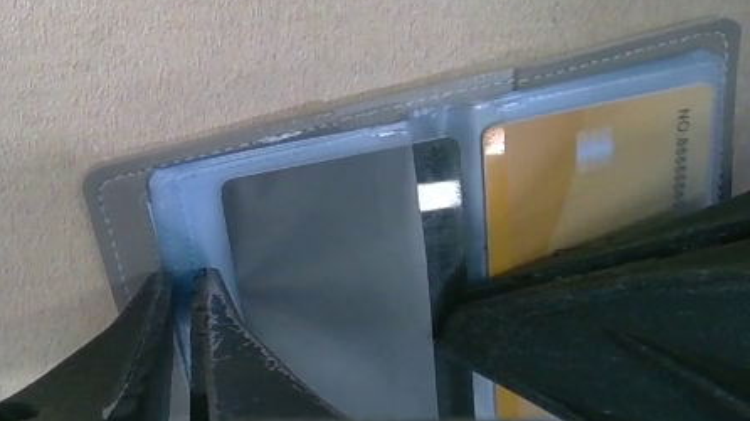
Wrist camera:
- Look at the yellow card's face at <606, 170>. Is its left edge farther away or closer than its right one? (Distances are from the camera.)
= closer
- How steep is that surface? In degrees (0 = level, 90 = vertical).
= 3 degrees
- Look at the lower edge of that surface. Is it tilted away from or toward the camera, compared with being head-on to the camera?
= away
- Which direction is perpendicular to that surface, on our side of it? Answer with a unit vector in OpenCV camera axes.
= [0.40, 0.30, -0.87]
